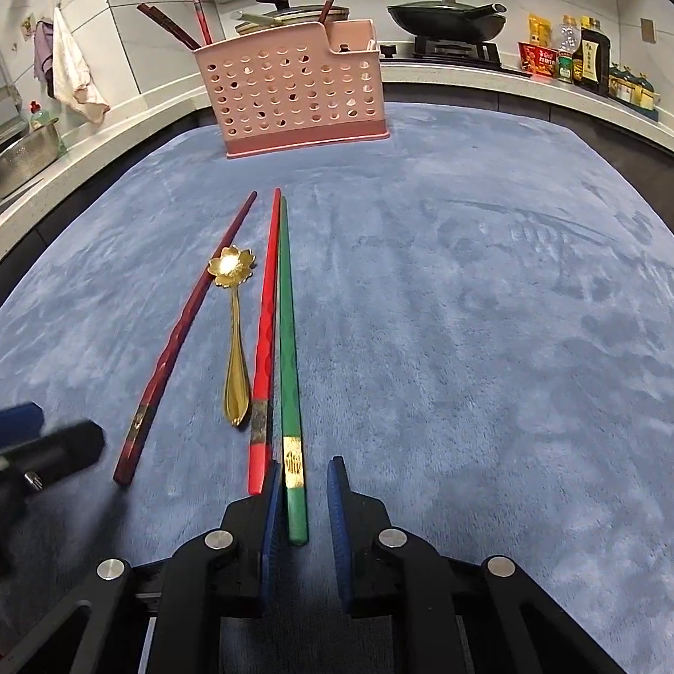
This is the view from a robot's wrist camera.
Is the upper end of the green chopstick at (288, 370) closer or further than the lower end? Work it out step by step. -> Ends: upper (282, 195); lower (298, 545)
Axis, lower to upper (right, down, forward): x=-0.12, y=-0.74, z=0.67
Result: Further
